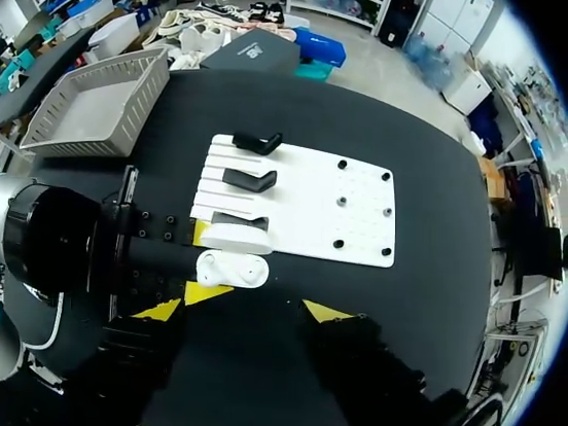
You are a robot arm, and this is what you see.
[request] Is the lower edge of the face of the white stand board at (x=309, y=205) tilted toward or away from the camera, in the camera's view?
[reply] toward
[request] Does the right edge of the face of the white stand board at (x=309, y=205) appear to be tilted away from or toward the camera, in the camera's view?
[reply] away
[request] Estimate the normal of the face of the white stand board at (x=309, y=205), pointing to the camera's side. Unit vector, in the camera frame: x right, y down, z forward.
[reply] [0.14, -0.27, -0.95]
